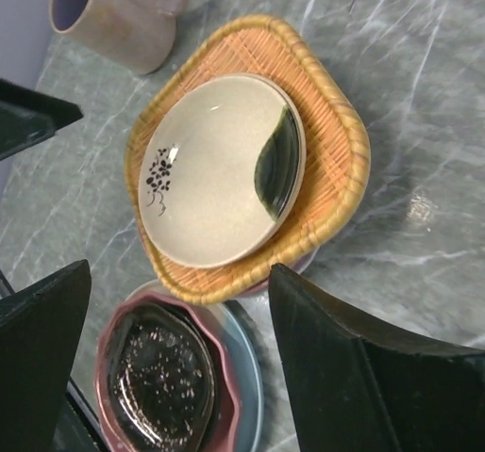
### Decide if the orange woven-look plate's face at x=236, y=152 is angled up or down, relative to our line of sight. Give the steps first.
Normal (right, down, forward): [-0.54, -0.13, -0.83]
Result: Up.

